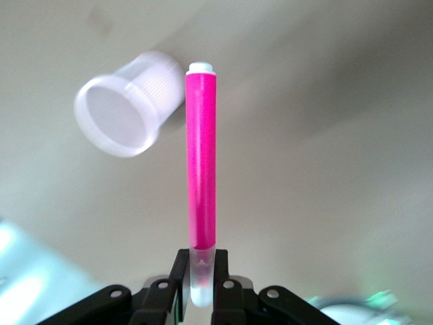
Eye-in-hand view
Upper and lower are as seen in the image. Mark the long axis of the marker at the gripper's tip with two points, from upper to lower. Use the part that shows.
(200,62) and (201,306)
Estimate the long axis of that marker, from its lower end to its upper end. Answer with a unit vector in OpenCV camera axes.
[0.01, -0.97, -0.25]
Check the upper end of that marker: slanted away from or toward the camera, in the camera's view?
toward
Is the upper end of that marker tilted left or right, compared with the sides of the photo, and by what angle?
0 degrees
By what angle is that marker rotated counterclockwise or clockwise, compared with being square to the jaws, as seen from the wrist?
clockwise by 2 degrees
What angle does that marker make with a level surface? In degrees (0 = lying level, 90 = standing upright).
23 degrees
